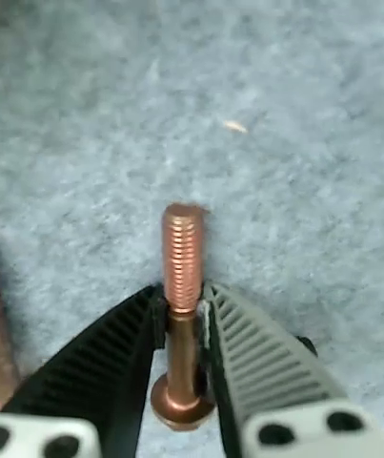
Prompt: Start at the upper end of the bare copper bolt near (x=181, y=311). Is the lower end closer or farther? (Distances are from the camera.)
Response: Farther.

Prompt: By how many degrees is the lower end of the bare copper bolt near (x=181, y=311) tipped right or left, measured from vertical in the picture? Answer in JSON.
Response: {"direction": "left", "degrees": 2}

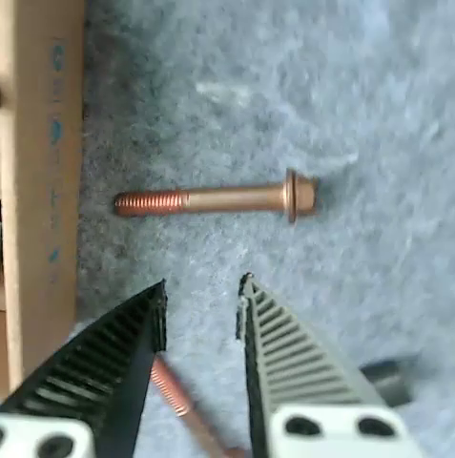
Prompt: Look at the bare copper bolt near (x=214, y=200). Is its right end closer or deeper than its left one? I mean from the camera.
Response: Closer.

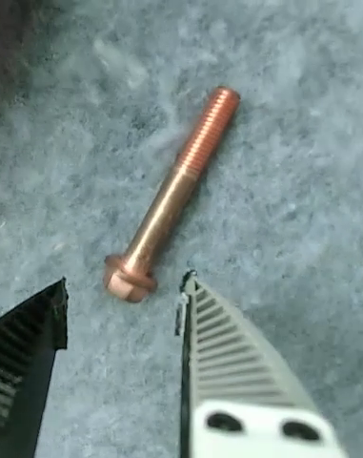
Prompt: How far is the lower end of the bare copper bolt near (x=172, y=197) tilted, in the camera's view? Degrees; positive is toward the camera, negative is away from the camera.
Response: -5

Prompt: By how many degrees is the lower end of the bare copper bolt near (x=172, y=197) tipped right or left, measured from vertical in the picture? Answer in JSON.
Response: {"direction": "left", "degrees": 28}

